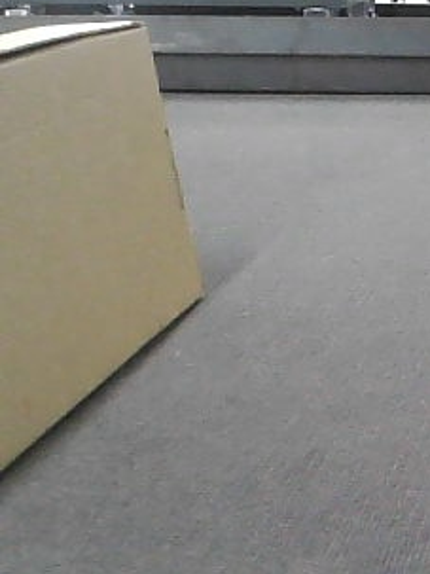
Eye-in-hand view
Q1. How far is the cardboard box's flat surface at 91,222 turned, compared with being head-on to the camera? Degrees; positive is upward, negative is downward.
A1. 4

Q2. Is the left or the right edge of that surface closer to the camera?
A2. Left

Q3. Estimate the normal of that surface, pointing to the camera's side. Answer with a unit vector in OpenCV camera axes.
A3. [0.89, -0.02, -0.46]

